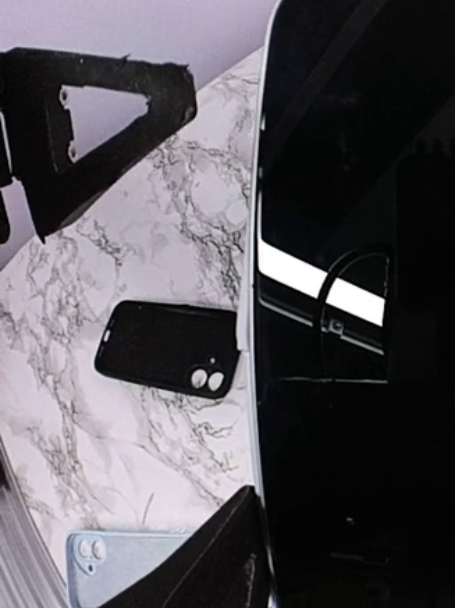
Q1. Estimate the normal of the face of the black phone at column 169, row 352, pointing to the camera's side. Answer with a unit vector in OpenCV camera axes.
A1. (-0.43, -0.42, -0.80)

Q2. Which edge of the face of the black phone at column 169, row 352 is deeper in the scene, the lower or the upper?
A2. Upper.

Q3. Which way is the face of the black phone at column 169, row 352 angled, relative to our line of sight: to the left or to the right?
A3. Left.

